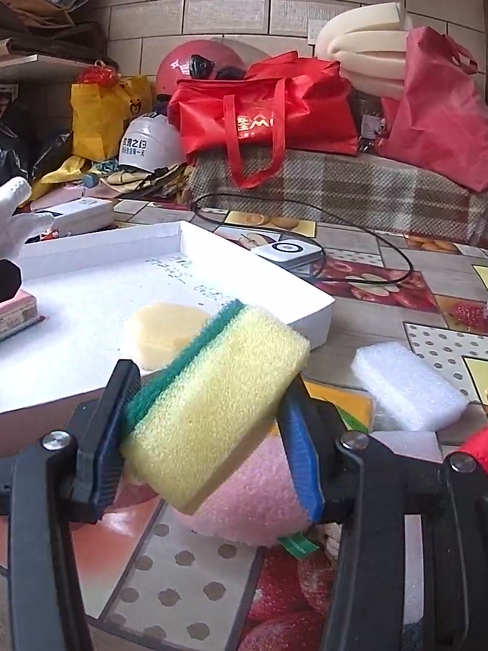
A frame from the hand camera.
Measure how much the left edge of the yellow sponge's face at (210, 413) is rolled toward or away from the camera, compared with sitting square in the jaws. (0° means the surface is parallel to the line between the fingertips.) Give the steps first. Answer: Normal (right, down, forward): (0.06, -0.40, -0.91)
Line between the fingertips: (0.99, 0.00, 0.11)
Result: Away from the camera by 2 degrees
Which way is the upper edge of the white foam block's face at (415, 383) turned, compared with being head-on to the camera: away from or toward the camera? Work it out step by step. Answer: Normal (right, down, forward): (0.07, -0.84, -0.53)
Result: Away from the camera
